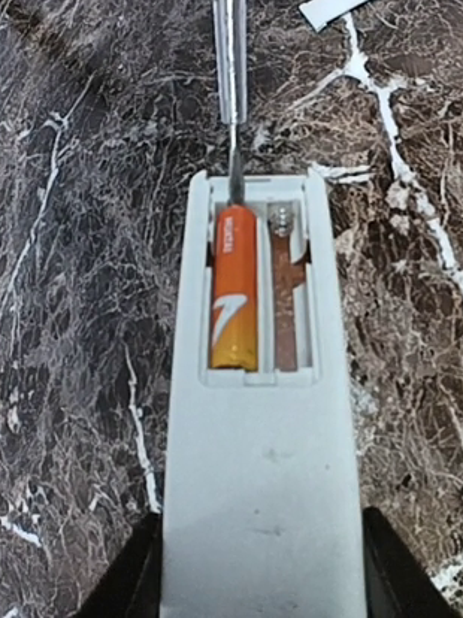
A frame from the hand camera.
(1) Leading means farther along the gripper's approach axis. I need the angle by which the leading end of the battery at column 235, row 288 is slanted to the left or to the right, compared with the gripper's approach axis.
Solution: 1 deg left.
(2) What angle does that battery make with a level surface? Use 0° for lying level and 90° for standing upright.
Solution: 12 deg.
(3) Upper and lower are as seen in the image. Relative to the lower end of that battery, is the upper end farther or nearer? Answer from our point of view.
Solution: Farther.
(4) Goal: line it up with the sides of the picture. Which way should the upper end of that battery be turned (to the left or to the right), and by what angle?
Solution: 0 deg.
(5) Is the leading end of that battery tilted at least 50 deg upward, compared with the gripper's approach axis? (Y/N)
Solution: N
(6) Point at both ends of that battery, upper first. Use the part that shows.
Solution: column 234, row 205 and column 235, row 370
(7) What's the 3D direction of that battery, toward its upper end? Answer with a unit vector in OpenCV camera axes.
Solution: [0.00, -0.87, 0.49]
